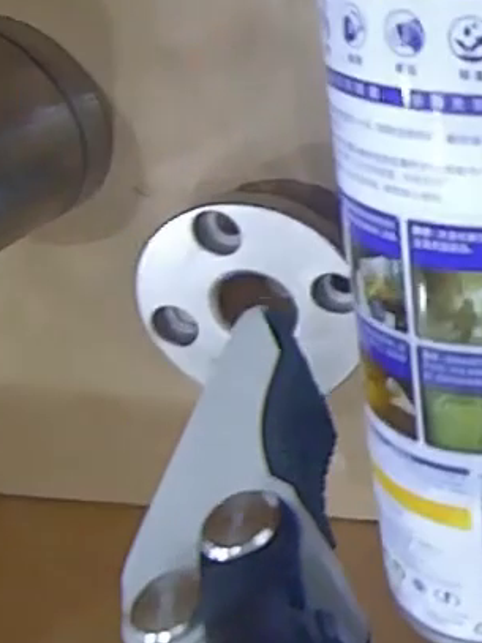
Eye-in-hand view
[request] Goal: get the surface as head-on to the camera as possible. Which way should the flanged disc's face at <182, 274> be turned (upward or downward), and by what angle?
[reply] Turn it 26° upward.
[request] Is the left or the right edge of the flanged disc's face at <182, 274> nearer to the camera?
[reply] The right edge.
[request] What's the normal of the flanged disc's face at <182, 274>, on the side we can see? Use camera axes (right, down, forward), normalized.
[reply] (-0.39, 0.45, -0.80)
